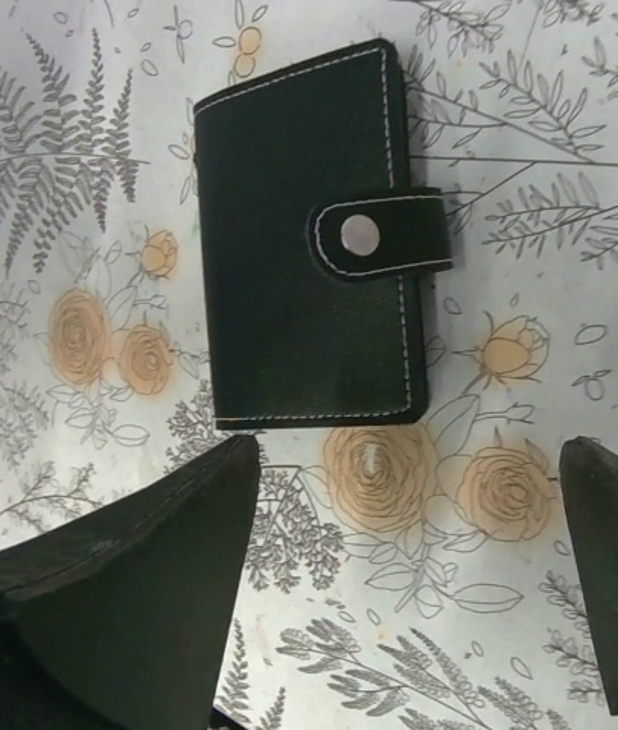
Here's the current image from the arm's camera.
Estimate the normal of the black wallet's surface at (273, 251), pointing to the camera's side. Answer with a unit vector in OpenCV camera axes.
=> x=-0.59, y=0.03, z=-0.81
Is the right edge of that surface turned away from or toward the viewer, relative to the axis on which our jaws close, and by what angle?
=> toward the viewer by 27°
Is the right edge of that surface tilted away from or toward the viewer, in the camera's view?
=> toward the viewer
